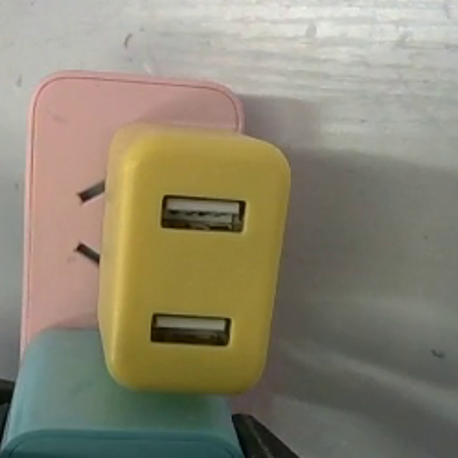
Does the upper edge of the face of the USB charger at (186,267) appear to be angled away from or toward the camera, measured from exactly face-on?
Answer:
Toward
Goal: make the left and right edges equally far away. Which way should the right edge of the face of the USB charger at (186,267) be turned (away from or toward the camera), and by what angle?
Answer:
Turn it toward the camera by 4 degrees
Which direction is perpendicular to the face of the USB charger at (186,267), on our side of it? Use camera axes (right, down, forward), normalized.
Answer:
(0.12, 0.18, -0.98)
